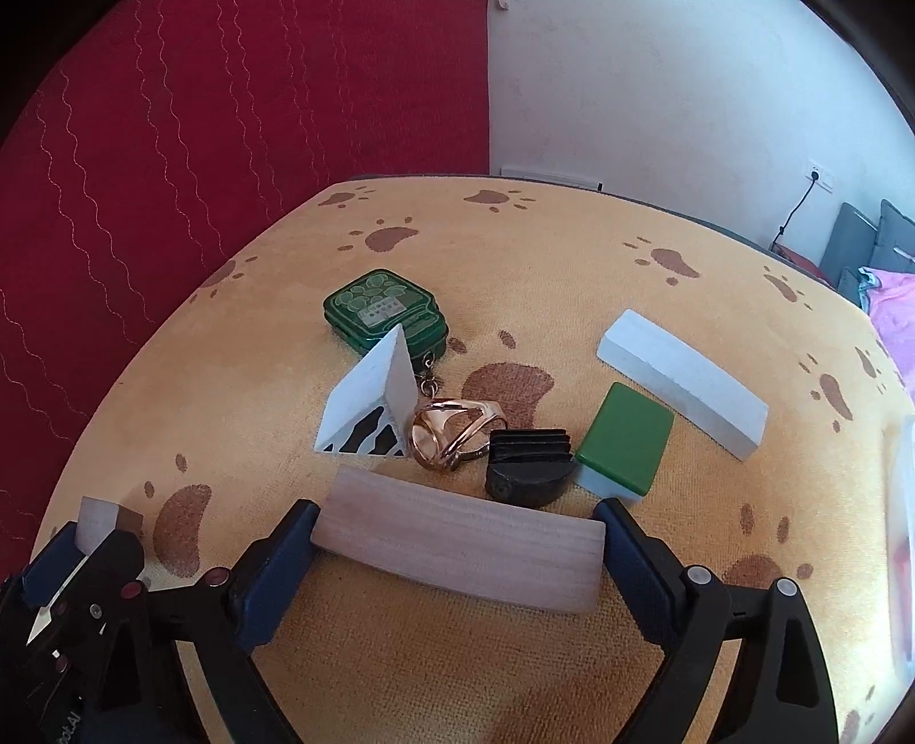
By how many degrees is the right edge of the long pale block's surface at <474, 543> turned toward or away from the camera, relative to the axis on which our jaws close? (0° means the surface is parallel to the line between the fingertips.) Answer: 3° toward the camera
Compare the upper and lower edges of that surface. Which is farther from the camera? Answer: The upper edge
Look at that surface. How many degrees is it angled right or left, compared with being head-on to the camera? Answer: 1° left
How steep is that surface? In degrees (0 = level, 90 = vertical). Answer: 5°
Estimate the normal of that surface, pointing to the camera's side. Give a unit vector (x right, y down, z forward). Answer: (-0.06, -0.61, -0.79)
